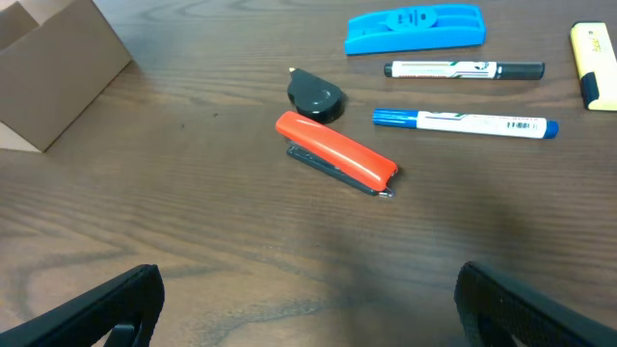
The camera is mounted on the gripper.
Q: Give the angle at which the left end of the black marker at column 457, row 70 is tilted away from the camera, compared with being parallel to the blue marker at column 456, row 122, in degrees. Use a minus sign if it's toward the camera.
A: -2
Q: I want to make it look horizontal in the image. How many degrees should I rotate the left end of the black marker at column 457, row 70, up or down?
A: turn it down by 1 degree
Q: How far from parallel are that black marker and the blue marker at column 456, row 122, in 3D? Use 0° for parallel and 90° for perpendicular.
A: 2 degrees
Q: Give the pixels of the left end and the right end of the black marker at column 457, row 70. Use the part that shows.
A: column 383, row 69 and column 544, row 71
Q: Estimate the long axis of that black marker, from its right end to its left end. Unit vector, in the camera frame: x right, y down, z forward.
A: x=-0.94, y=-0.11, z=0.32
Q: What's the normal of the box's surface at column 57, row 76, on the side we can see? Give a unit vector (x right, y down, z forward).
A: x=0.96, y=0.15, z=-0.24
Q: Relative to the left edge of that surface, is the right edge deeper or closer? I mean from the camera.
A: deeper
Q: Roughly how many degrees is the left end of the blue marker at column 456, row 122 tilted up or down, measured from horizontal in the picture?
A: up by 4 degrees
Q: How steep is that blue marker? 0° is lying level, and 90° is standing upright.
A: 1 degree
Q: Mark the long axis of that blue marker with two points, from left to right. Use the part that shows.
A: column 373, row 116 and column 558, row 130
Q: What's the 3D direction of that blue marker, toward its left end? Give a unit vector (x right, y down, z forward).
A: x=-0.93, y=-0.14, z=0.35
